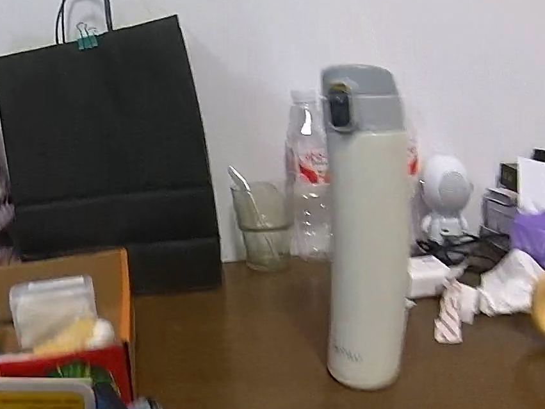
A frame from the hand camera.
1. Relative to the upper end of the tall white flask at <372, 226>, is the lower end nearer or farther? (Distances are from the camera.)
Farther
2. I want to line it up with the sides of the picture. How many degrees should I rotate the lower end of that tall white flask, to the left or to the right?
Turn it left by 1 deg
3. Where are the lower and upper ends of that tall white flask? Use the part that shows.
<362, 389> and <356, 64>
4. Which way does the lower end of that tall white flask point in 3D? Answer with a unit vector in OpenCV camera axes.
[0.08, 0.97, 0.23]
